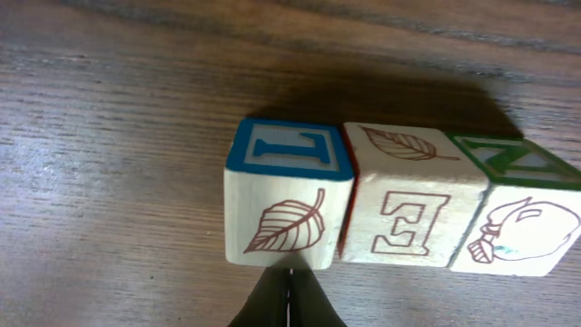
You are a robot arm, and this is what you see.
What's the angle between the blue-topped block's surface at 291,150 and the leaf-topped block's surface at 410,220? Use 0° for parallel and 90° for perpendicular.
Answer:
88°
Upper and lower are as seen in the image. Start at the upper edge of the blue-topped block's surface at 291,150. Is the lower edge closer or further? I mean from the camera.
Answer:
Closer
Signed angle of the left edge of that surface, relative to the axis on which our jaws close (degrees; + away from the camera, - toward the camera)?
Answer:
-5
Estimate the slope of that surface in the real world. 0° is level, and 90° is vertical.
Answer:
88°
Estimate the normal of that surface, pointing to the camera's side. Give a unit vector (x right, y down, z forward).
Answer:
x=0.09, y=-0.85, z=-0.52
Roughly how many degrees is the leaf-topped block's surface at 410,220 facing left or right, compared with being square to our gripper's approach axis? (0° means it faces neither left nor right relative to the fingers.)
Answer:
0°
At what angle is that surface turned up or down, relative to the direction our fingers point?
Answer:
5° down
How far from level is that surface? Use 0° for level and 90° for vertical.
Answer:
0°
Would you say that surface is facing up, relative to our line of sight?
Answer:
No
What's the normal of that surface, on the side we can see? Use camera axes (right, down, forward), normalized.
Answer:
x=0.00, y=0.49, z=-0.87
